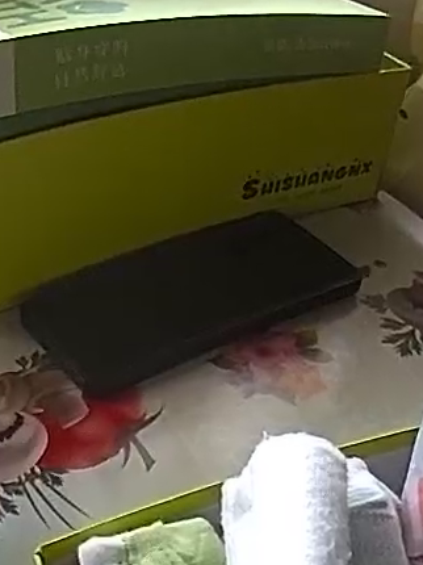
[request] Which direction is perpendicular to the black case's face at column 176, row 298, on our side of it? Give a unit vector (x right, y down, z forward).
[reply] (0.08, -0.78, -0.62)
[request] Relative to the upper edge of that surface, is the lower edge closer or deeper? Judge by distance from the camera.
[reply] closer
